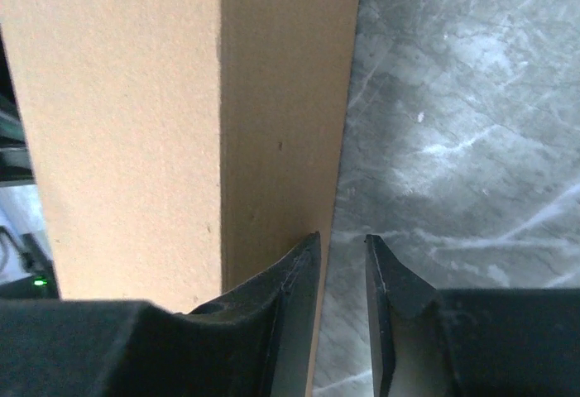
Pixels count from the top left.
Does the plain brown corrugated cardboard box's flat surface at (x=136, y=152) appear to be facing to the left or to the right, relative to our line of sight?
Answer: left
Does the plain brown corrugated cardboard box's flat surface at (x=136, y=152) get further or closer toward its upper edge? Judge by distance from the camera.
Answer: closer
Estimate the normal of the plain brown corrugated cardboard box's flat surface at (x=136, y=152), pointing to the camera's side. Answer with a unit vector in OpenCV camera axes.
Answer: x=-0.69, y=0.24, z=-0.68
